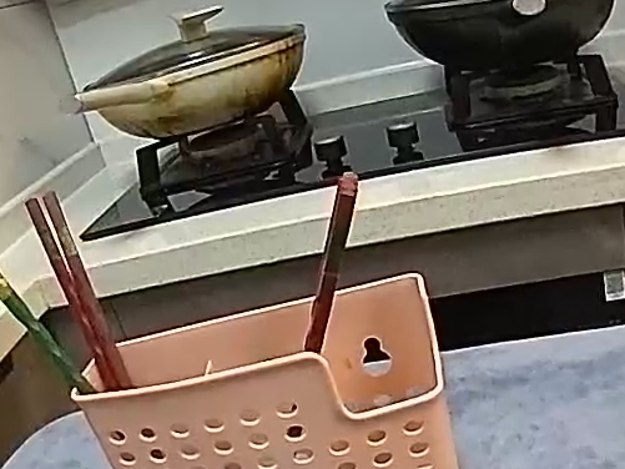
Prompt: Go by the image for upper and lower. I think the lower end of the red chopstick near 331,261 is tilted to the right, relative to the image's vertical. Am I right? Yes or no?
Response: no

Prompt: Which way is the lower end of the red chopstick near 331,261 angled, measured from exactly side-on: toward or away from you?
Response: away from me

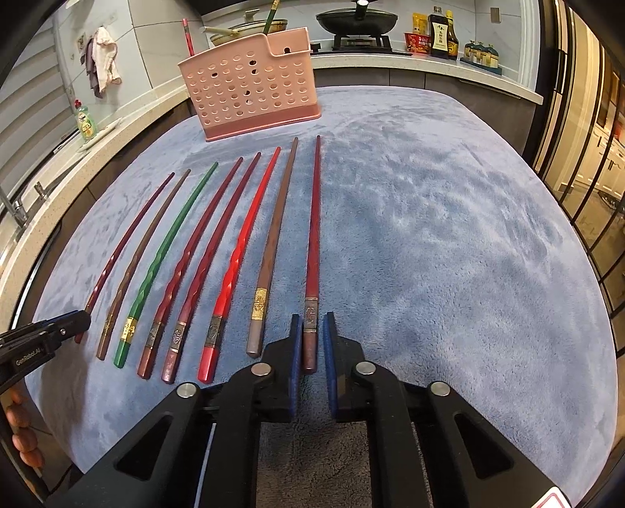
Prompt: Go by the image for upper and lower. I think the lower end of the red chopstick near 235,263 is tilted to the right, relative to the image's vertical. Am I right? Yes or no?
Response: no

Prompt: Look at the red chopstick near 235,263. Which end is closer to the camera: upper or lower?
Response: the lower end

